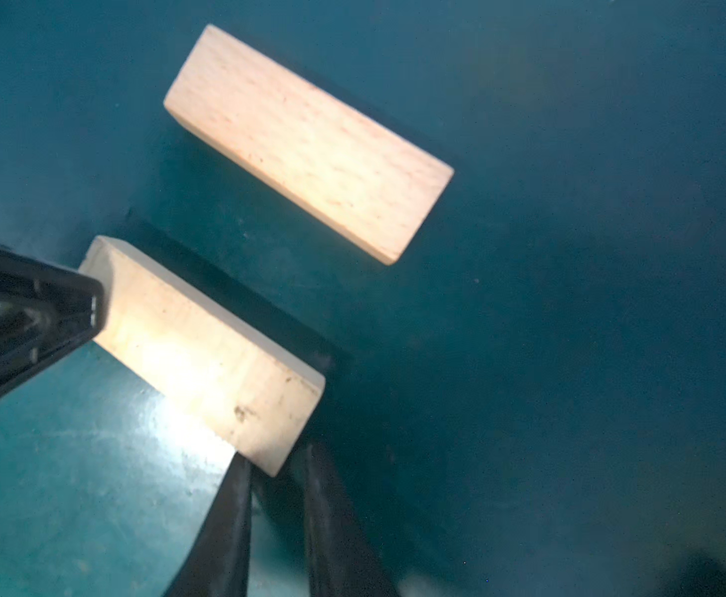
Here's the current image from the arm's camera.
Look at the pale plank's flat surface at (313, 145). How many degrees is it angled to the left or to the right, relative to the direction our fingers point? left by 12 deg
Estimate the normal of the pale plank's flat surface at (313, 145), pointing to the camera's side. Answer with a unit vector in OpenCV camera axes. x=0.09, y=0.01, z=-1.00
